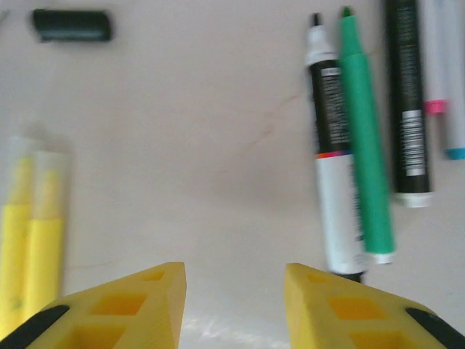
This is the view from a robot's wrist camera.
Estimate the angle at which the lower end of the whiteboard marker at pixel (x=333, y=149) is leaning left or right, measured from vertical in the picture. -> 7 degrees right.
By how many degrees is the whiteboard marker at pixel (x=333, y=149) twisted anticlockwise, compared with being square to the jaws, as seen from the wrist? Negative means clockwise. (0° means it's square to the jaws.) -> 8
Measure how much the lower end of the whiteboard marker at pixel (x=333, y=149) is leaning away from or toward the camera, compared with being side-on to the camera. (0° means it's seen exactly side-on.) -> 0 degrees.
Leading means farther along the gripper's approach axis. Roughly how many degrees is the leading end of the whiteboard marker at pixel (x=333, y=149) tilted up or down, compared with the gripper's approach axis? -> 66 degrees up.
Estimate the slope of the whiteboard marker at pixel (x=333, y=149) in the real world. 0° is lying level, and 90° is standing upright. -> 2 degrees.
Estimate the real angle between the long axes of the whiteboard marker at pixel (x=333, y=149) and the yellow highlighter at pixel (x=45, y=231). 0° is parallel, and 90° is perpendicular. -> 11 degrees.
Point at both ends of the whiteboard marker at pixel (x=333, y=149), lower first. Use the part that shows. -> (x=347, y=281) and (x=317, y=13)
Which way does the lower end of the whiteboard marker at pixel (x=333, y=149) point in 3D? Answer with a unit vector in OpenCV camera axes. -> (0.13, 0.99, 0.05)
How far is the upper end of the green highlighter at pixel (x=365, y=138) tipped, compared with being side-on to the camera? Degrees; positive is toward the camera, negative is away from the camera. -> -4
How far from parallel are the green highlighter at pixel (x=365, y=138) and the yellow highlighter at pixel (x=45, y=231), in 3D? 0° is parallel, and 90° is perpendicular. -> 10 degrees.
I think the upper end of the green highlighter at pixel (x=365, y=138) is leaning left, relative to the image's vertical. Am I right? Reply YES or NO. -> YES
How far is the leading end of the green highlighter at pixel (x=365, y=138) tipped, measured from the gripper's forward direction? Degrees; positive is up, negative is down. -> 63
